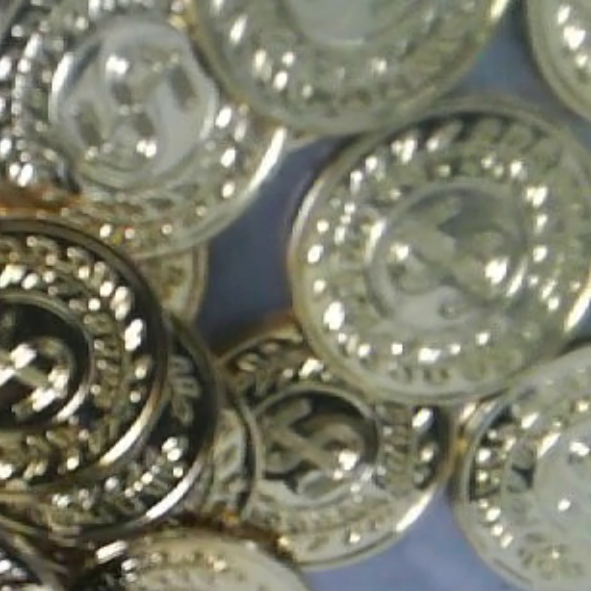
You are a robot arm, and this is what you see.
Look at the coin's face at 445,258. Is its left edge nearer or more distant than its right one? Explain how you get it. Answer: Normal (right, down, forward): x=0.24, y=0.23, z=-0.94
Result: Nearer
